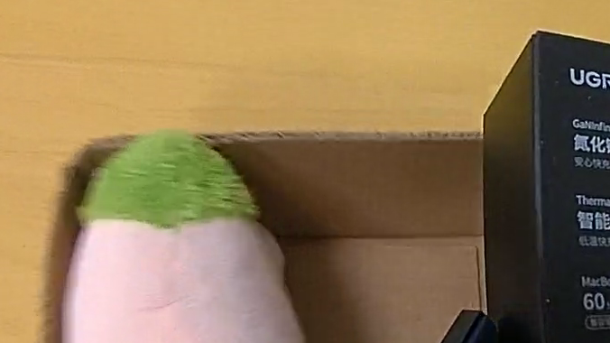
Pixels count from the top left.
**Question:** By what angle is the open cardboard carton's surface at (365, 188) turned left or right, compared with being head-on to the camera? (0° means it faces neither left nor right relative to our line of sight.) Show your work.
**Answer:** Normal (right, down, forward): [-0.08, 0.81, -0.58]
Result: 1° left

